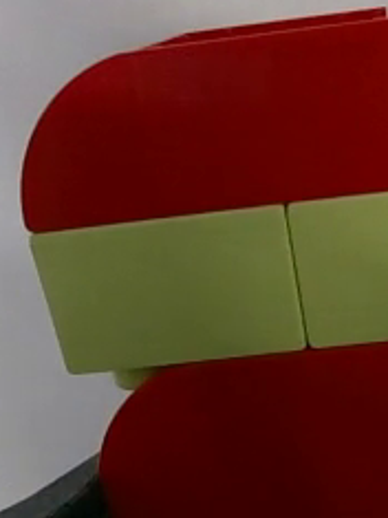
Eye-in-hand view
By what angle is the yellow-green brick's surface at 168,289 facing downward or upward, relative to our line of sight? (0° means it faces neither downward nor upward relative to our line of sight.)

Downward by 21 degrees.

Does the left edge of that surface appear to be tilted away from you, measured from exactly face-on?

Yes.

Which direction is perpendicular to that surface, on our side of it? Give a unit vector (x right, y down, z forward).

[-0.18, 0.32, -0.93]

